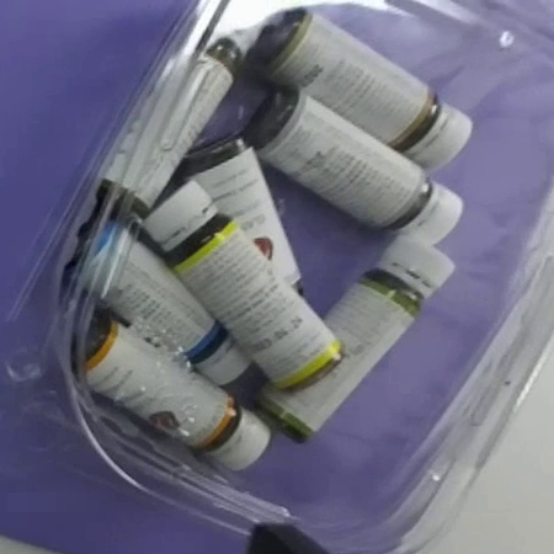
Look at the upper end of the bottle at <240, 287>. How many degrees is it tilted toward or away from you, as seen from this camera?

6° toward

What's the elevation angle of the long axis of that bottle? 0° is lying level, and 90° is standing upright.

14°

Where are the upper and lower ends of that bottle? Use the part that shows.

<165, 199> and <317, 378>

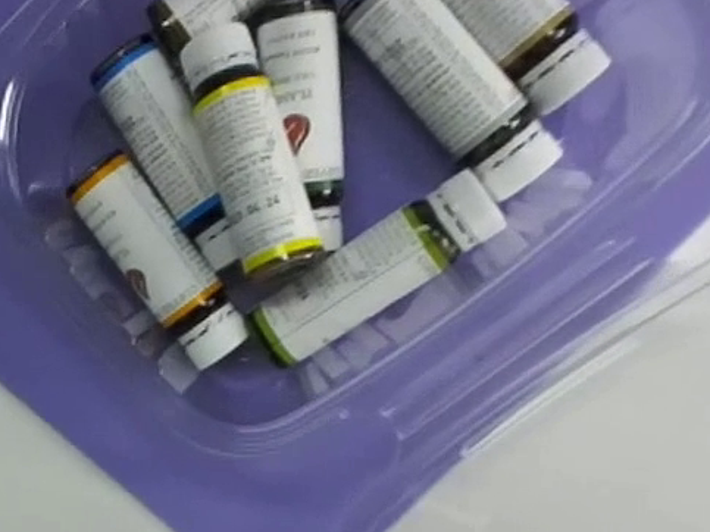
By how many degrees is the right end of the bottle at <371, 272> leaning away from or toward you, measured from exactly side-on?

4° toward

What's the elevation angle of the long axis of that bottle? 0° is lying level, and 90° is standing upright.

8°

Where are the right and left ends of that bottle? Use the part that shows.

<490, 194> and <264, 343>

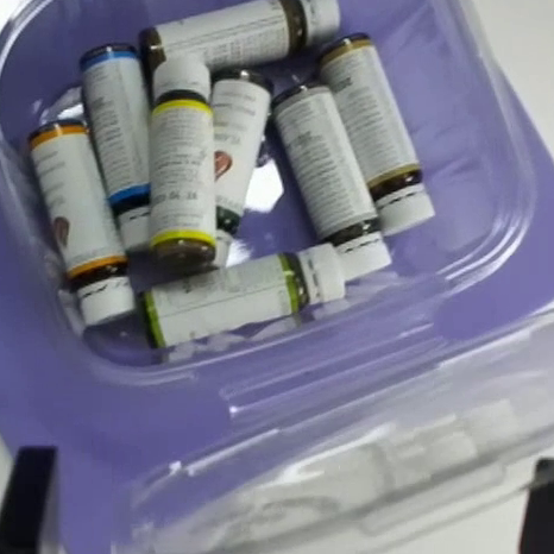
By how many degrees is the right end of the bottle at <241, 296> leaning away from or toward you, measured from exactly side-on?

3° away

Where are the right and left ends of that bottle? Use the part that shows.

<343, 268> and <143, 323>

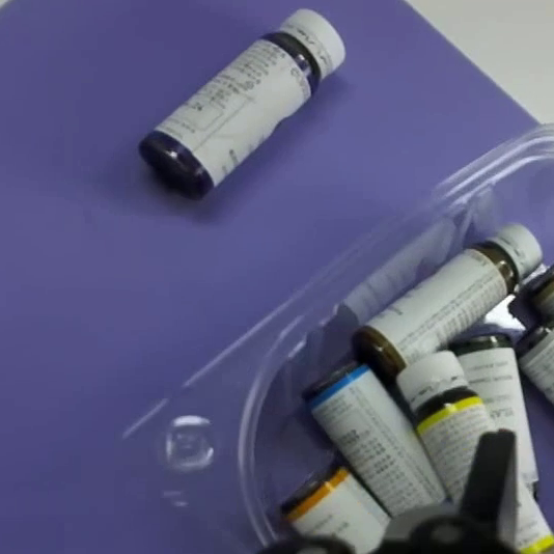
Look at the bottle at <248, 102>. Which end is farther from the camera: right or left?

right

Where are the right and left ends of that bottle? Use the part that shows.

<332, 26> and <162, 181>

